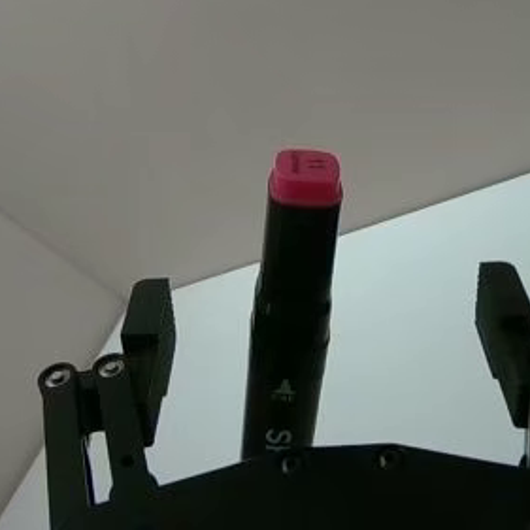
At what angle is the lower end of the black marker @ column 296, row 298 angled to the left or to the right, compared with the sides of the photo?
6 deg left

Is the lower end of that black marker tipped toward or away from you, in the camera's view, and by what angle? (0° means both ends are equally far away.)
36 deg away

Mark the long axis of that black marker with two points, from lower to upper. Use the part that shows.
column 277, row 461 and column 312, row 150

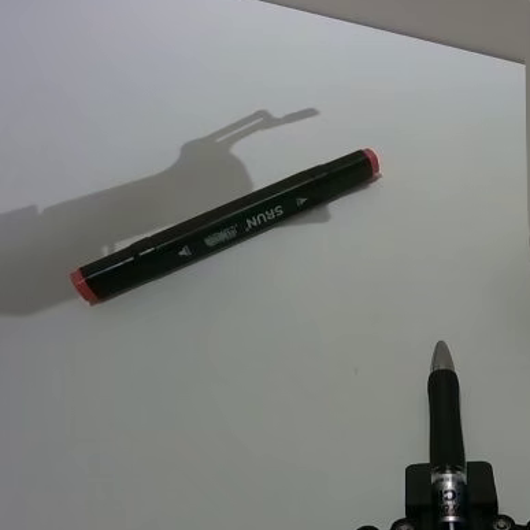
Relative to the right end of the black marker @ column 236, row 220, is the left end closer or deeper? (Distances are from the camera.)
closer

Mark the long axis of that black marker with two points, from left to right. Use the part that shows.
column 78, row 292 and column 377, row 157

